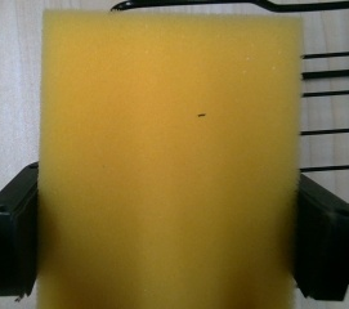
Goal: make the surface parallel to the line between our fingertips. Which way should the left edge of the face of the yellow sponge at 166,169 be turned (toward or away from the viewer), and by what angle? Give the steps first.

Normal (right, down, forward): [0.18, 0.06, -0.98]
Line between the fingertips: [0.99, 0.01, 0.17]
Result: Turn it away from the viewer by 1°.

